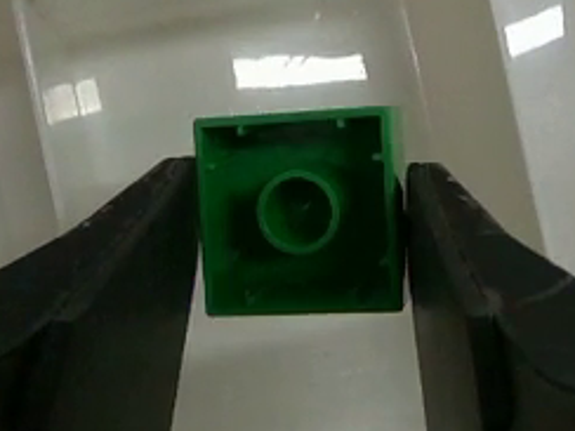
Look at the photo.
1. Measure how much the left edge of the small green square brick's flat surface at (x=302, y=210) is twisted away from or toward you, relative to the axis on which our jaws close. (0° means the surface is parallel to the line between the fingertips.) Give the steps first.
Normal (right, down, forward): (-0.16, 0.08, -0.98)
Line between the fingertips: (1.00, 0.00, -0.07)
Result: away from me by 5 degrees
